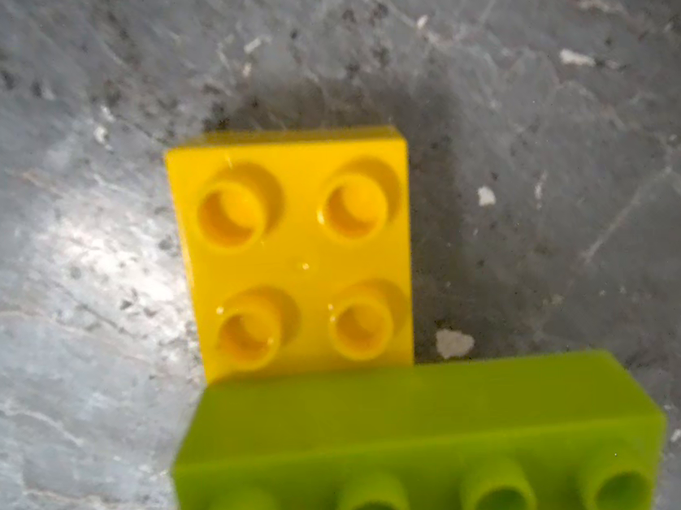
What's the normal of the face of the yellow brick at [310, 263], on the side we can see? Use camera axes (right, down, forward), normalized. x=0.06, y=0.31, z=-0.95
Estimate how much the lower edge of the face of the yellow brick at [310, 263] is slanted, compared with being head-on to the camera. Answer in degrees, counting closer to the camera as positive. -19
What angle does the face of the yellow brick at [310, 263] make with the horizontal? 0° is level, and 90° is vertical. 5°
